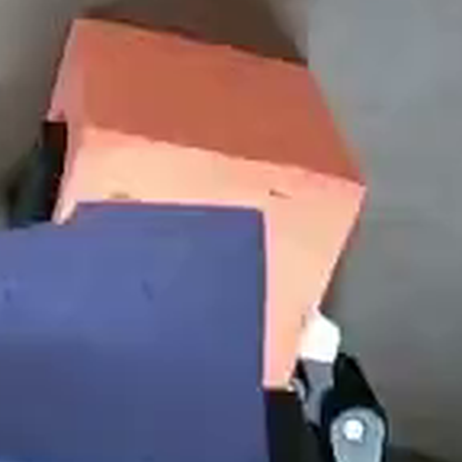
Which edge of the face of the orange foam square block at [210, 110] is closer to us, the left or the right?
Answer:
the left edge
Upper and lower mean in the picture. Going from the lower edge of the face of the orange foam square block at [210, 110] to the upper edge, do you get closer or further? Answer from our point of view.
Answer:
further
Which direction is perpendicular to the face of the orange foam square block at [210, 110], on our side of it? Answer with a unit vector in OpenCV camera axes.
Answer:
(0.25, -0.88, -0.41)
